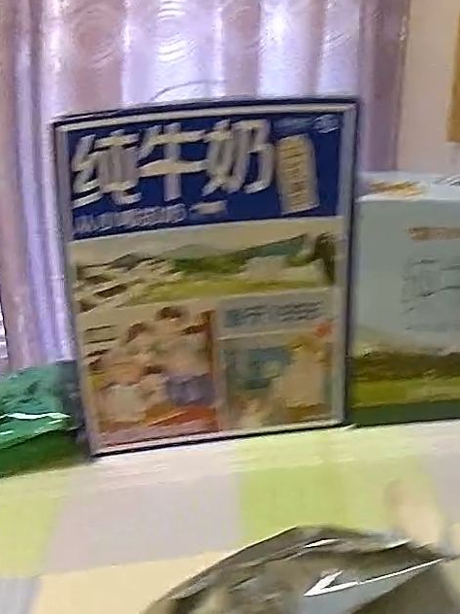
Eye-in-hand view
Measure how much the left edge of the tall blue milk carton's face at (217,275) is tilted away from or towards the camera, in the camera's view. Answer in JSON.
{"direction": "towards", "degrees": 3}
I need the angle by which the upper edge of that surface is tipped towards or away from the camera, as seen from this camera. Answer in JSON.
{"direction": "towards", "degrees": 17}
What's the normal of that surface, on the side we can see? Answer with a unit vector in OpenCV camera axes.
x=0.07, y=0.33, z=-0.94
